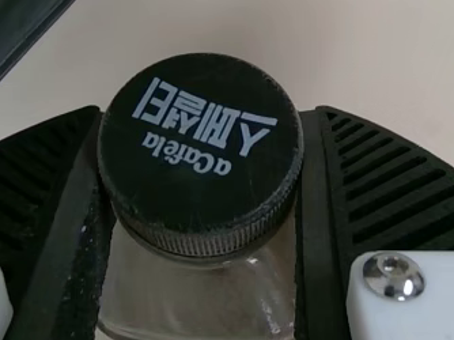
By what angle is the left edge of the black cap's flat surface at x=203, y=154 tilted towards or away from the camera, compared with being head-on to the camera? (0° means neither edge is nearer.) 3° away.
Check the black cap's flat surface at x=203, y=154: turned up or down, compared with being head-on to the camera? Up.
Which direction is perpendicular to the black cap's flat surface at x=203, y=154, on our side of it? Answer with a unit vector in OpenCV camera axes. (-0.01, -0.40, -0.92)
